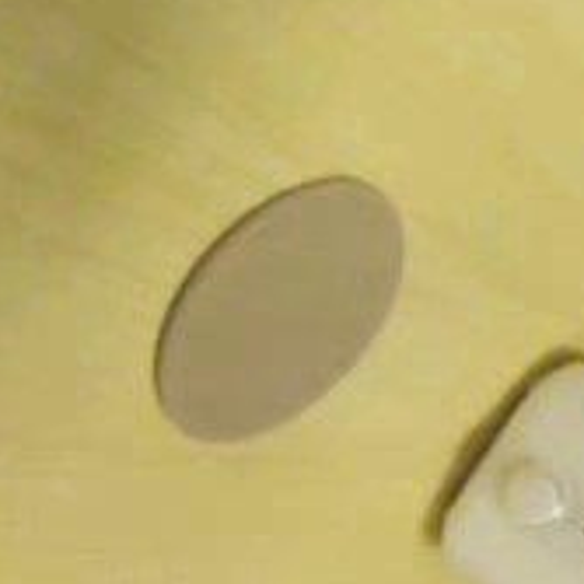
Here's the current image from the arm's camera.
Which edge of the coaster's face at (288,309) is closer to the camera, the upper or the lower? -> upper
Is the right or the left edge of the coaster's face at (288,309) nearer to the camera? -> left
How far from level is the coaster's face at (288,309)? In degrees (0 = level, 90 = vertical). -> 1°
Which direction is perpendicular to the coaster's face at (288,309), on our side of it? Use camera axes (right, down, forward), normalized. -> [0.62, 0.54, -0.57]
